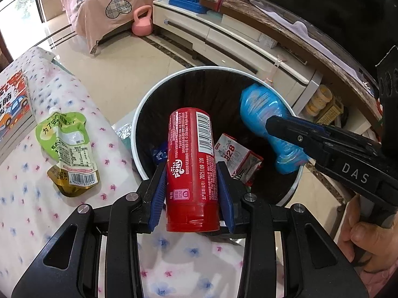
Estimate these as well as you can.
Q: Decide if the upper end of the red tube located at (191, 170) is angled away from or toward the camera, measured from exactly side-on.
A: Away
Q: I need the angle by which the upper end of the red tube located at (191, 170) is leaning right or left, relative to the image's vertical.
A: 1 degree left
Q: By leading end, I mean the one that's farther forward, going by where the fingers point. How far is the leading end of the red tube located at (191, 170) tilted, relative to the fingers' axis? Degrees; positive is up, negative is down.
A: 42
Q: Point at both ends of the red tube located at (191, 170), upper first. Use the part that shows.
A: (190, 107) and (192, 231)
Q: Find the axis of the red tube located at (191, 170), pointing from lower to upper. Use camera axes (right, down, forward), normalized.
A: [-0.04, -0.91, 0.41]
